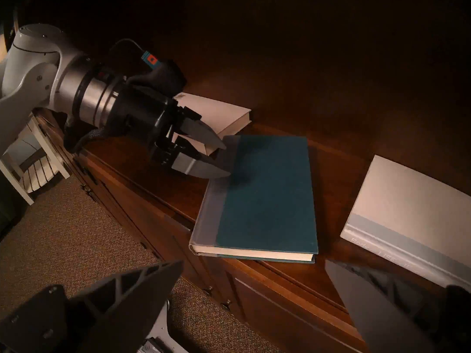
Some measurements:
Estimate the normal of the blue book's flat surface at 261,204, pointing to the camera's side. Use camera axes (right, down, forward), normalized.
[-0.11, -0.73, -0.68]
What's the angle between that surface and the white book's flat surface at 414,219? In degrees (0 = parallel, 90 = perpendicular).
1°
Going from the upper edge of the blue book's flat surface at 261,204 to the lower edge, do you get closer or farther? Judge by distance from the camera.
closer
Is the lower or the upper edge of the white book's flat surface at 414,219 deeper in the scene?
upper
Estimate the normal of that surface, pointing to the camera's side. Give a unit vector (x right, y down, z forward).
[-0.10, -0.72, -0.69]
